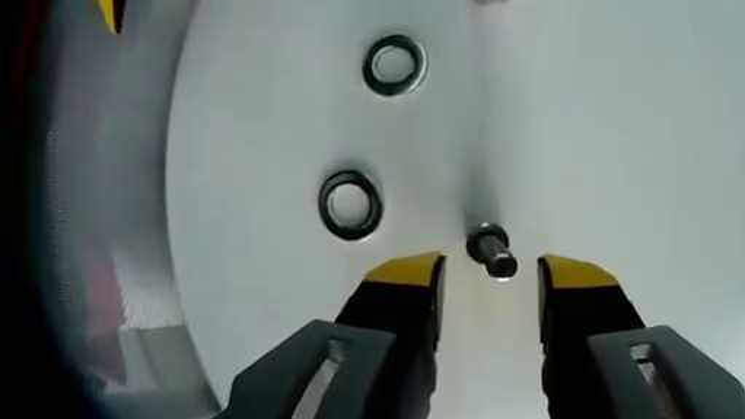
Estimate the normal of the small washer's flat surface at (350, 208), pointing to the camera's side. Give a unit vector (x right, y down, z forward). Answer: x=-0.28, y=0.02, z=-0.96
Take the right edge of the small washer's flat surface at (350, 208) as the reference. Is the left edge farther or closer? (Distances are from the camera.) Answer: farther
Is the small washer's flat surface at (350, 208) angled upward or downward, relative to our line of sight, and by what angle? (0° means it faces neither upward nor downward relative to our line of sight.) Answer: 1° down
